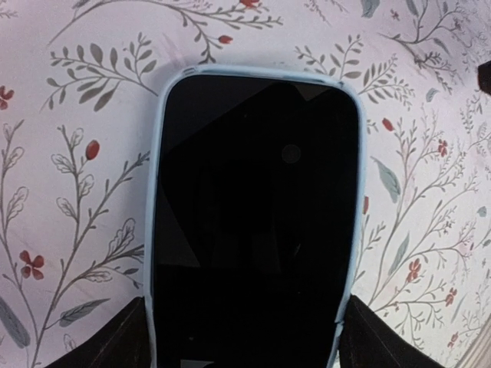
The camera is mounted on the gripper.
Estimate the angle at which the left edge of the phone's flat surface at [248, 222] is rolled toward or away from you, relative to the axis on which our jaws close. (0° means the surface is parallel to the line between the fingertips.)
toward me by 2 deg
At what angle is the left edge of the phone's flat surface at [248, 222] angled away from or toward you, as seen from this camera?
toward me by 2 deg
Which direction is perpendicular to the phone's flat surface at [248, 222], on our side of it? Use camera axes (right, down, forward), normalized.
(0.03, 0.01, -1.00)
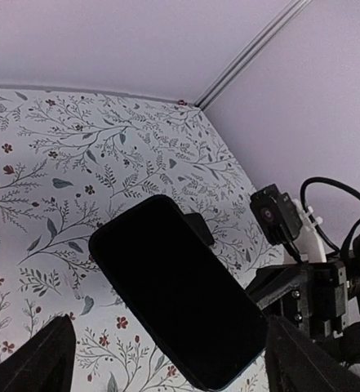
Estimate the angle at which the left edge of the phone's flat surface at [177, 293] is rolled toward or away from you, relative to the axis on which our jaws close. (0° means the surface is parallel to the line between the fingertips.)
toward me by 11 deg
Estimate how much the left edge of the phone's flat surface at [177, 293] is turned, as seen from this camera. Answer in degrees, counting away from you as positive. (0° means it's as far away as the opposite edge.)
-12
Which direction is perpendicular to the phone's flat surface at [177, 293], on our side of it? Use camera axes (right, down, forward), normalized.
(0.22, -0.38, -0.90)
